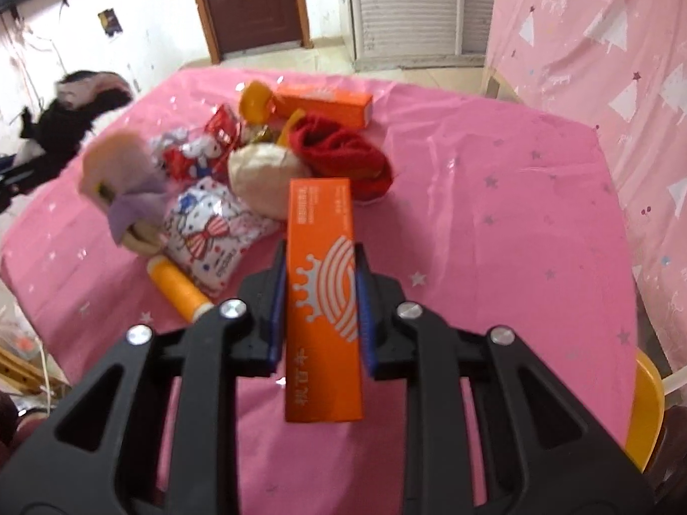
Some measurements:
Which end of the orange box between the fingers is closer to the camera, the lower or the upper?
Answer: lower
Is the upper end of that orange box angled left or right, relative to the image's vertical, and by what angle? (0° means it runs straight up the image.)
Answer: 0 degrees
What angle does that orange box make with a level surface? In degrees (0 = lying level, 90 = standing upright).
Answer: 10 degrees
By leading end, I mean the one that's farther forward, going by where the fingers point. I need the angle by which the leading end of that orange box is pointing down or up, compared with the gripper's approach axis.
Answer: 39 degrees up
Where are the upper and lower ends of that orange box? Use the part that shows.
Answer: (321, 178) and (323, 423)
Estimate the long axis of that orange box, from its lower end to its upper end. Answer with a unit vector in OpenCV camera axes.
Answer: x=-0.04, y=-0.93, z=0.37
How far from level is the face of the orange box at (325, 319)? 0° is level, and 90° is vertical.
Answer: 11 degrees
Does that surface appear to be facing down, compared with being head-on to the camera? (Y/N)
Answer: N
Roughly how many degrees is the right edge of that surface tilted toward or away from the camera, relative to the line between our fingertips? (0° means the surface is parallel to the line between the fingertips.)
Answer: 2 degrees toward
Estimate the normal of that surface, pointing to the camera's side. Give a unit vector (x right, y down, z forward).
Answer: x=0.03, y=-0.37, z=-0.93
